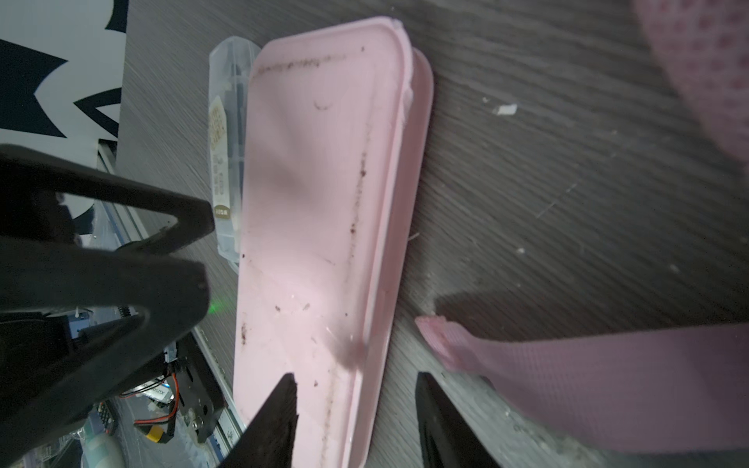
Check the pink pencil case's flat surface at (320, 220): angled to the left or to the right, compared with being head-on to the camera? Left
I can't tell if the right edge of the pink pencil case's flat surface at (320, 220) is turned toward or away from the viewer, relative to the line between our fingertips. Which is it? Toward
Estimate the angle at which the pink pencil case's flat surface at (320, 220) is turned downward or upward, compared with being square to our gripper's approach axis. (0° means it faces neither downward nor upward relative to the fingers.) Up by 20 deg
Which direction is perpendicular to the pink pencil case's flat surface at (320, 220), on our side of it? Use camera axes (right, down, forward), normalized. (-0.51, 0.10, -0.86)
